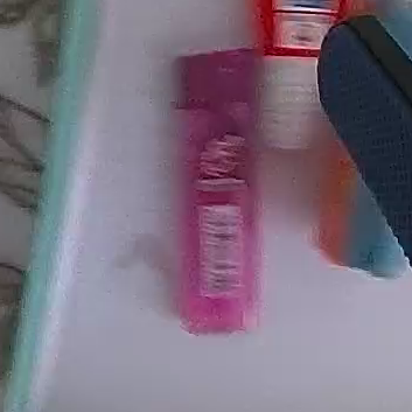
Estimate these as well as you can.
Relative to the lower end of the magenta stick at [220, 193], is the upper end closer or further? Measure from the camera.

Closer

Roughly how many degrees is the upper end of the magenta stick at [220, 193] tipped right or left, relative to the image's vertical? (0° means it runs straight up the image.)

Right by 1°

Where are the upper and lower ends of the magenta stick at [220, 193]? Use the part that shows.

[219, 49] and [216, 334]

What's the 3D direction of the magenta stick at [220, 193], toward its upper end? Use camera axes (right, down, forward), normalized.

[-0.02, -0.98, -0.19]

